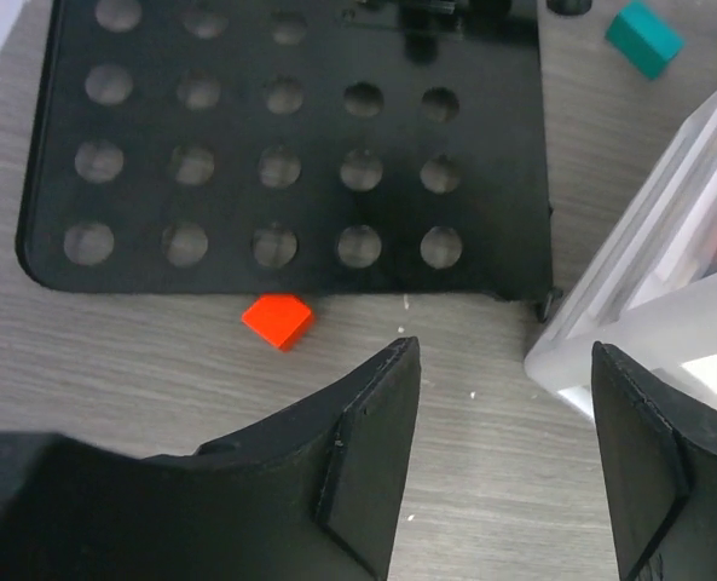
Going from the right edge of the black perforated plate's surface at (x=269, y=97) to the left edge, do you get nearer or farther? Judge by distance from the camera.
Farther
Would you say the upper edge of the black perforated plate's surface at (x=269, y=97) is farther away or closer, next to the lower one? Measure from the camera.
Farther away
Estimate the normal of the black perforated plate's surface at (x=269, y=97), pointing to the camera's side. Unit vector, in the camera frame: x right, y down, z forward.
[-0.12, -0.22, -0.97]
